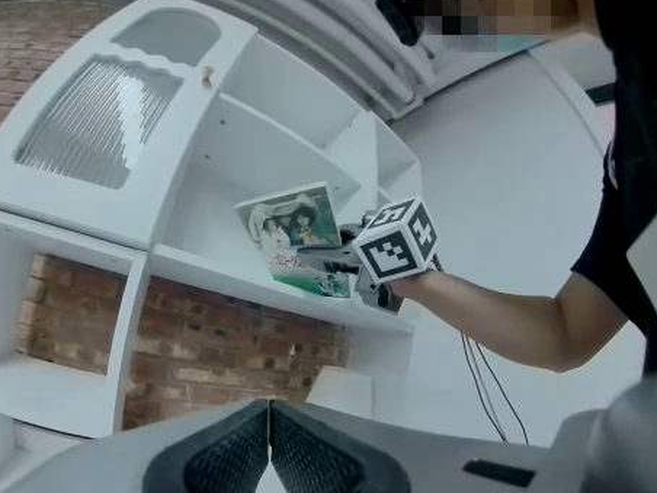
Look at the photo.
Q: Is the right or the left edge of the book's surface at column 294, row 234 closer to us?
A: Right
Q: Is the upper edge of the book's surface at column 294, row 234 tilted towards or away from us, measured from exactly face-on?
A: Towards
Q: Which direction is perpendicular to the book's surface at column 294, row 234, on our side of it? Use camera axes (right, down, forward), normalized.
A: x=-0.13, y=0.53, z=-0.84
